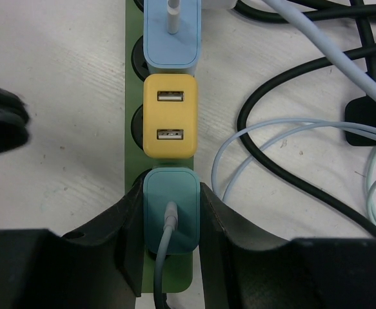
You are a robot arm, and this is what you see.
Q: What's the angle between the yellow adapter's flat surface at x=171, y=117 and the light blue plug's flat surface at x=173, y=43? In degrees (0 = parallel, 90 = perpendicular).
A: 0 degrees
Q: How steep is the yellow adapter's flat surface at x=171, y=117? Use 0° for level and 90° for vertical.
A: 2 degrees
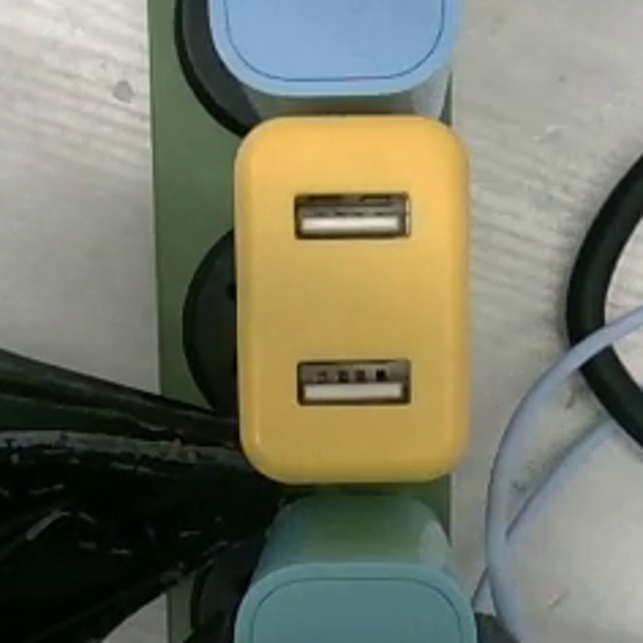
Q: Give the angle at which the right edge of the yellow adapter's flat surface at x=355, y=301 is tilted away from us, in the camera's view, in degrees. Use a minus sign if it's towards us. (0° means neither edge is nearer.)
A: -2
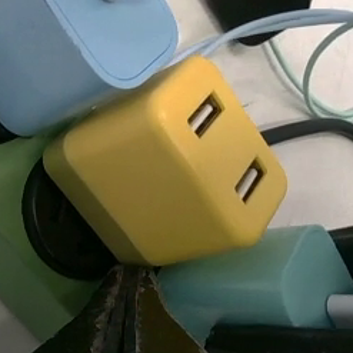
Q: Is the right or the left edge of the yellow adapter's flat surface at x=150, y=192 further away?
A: left
